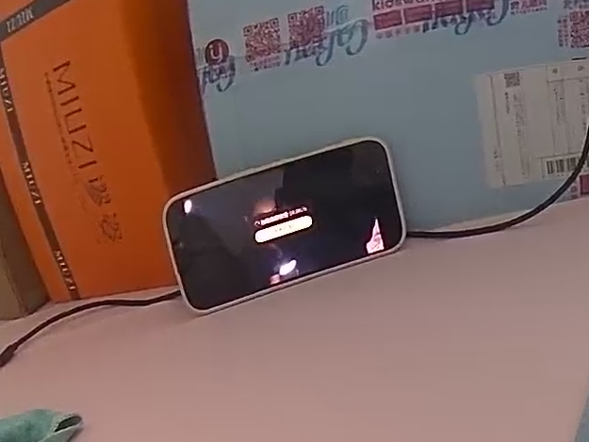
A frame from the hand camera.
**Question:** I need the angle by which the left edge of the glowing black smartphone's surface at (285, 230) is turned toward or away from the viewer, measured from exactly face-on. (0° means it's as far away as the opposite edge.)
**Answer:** 3 degrees away from the viewer

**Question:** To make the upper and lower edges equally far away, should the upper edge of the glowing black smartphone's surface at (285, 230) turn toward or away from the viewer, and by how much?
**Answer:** turn it 5 degrees away from the viewer

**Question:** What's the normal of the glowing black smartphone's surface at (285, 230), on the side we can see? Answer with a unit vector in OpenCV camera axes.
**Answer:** (-0.03, 0.08, -1.00)

